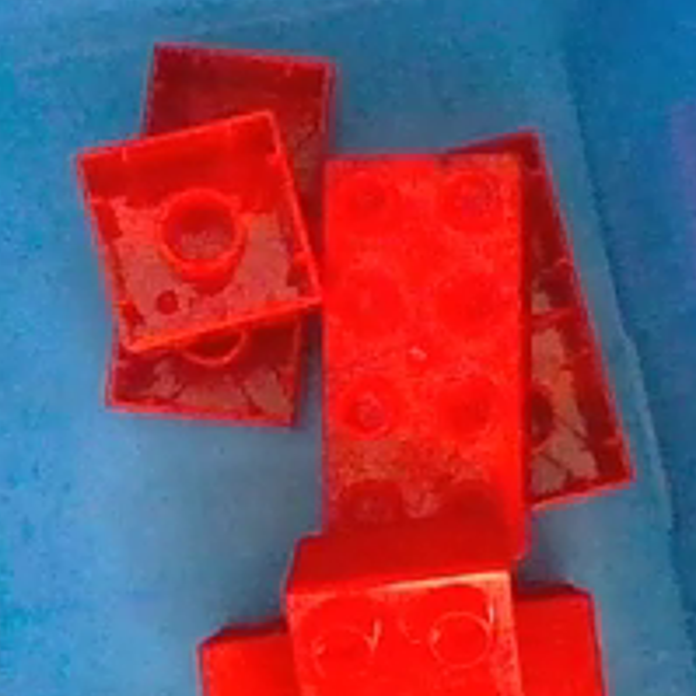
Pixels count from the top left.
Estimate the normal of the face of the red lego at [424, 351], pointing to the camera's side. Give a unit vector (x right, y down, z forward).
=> x=-0.12, y=-0.11, z=-0.99
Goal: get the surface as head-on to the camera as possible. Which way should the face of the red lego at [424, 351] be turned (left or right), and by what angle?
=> turn it right by 4 degrees
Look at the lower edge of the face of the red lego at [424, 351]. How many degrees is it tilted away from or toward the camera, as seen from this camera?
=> toward the camera by 6 degrees
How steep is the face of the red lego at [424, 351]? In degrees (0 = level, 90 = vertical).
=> 4 degrees
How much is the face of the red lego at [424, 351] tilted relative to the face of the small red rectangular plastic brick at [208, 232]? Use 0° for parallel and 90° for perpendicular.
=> 10 degrees
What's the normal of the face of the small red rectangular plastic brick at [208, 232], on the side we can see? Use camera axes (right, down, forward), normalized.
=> x=-0.01, y=0.03, z=-1.00
